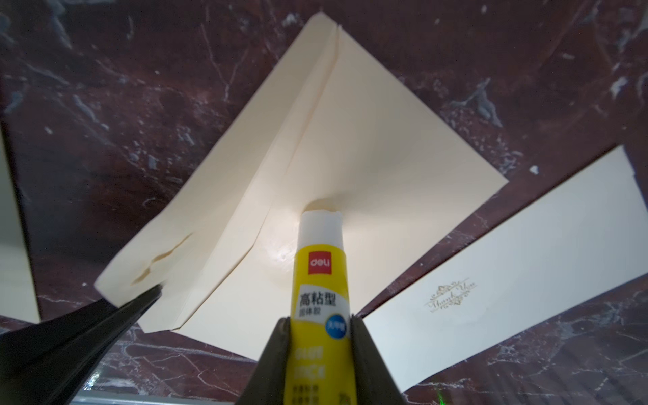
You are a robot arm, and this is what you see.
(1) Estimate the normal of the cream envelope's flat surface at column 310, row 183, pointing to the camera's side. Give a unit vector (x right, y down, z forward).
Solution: x=0.03, y=0.53, z=-0.85
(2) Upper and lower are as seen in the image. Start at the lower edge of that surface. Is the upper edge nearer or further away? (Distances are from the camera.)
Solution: nearer
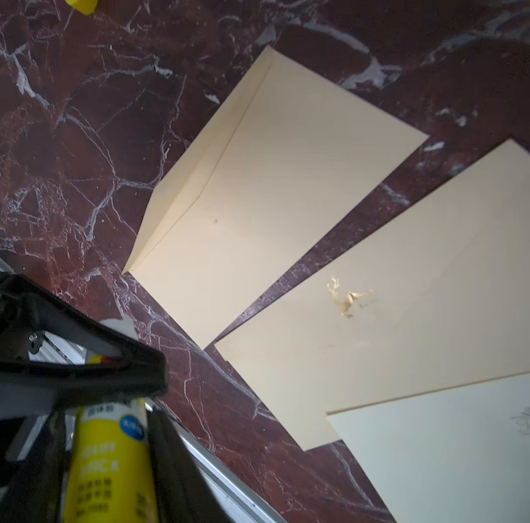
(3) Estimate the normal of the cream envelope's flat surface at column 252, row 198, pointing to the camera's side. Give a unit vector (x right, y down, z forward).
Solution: x=-0.16, y=0.23, z=-0.96
